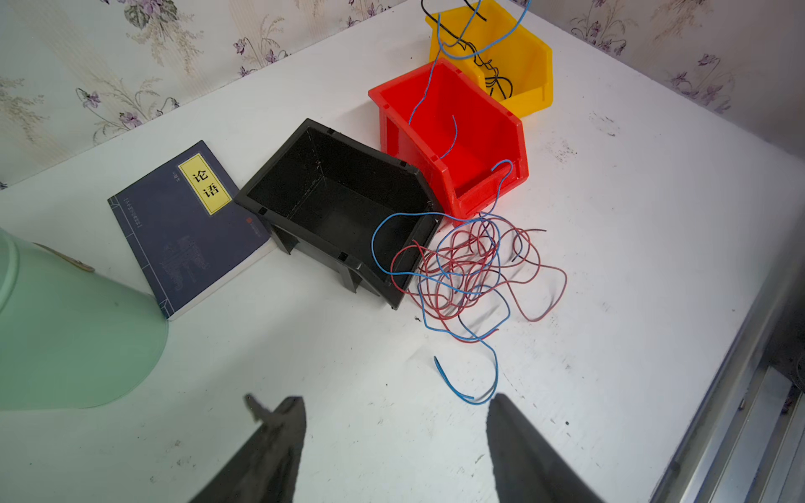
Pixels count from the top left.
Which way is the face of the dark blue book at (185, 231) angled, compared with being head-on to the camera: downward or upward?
up
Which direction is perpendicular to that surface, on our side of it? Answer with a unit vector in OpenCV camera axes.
(0.01, -0.41, -0.91)
